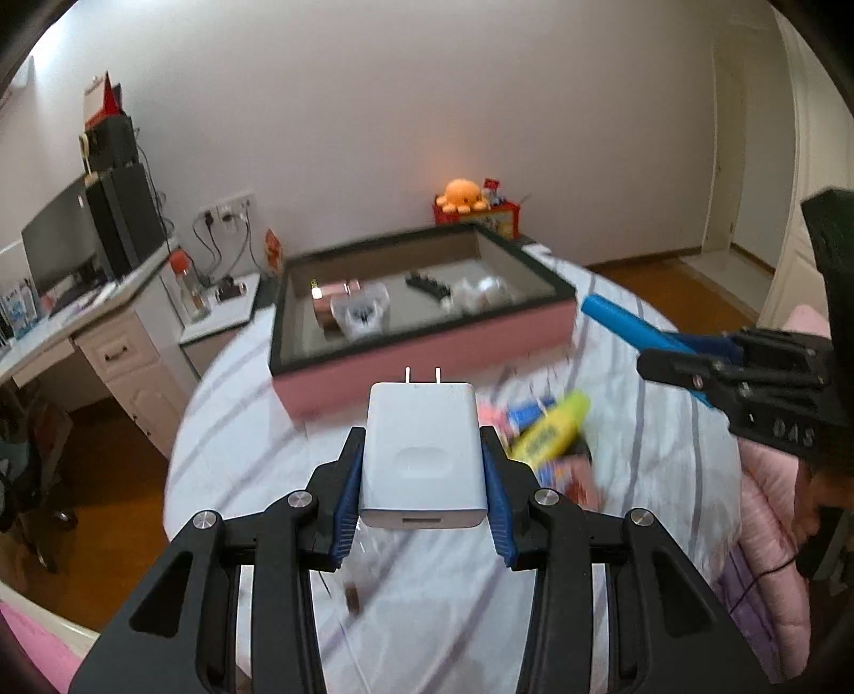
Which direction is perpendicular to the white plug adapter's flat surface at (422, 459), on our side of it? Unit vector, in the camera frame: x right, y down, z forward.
(0.02, -0.69, -0.72)
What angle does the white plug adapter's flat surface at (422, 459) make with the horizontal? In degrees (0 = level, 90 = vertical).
10°
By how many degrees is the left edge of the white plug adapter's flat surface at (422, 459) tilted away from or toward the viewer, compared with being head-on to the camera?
1° toward
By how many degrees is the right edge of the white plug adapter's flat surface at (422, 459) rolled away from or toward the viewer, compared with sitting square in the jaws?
1° toward
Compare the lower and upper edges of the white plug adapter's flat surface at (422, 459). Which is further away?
upper
